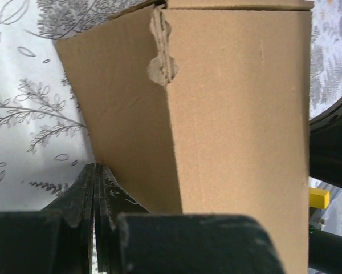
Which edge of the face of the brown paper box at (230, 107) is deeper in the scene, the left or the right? Right
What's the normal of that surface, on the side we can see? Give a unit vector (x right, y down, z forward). (0.77, 0.09, -0.63)
